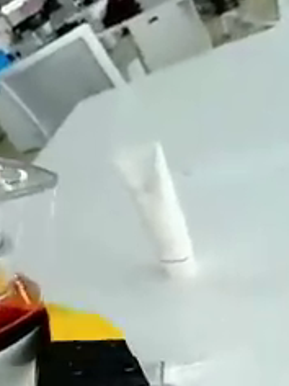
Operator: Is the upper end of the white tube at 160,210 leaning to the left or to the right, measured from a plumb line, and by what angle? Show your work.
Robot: Ends: upper 134,145; lower 183,277
Axis, lower to upper (right, down, forward): [-0.35, -0.78, -0.52]
Up: [-0.36, -0.76, -0.55]
Result: 1° right
